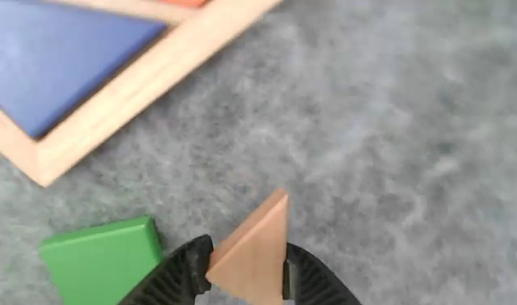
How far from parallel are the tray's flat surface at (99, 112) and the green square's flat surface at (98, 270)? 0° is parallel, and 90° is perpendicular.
6°

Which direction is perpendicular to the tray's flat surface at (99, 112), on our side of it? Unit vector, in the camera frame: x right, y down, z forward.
[0.05, 0.20, -0.98]

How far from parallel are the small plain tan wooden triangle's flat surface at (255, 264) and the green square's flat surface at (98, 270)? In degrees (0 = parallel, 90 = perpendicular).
7°

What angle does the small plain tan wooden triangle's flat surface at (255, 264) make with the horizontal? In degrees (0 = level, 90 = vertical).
8°

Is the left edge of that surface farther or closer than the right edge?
closer

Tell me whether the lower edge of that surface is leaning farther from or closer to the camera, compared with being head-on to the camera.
farther from the camera

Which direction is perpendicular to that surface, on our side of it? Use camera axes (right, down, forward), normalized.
[0.24, 0.25, -0.94]

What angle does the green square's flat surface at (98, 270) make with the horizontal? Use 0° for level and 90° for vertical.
2°

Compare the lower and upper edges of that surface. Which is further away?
the lower edge

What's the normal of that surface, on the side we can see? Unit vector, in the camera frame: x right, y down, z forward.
[0.13, 0.26, -0.96]

